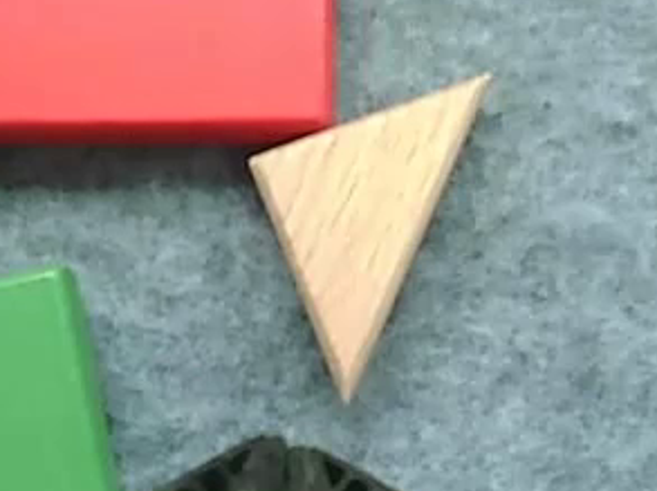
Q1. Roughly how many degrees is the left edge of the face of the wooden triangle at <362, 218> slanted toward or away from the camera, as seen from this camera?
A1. 0°.

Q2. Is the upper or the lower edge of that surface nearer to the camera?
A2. Lower.

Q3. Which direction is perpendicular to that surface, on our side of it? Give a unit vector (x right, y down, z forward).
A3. (-0.03, -0.18, -0.98)

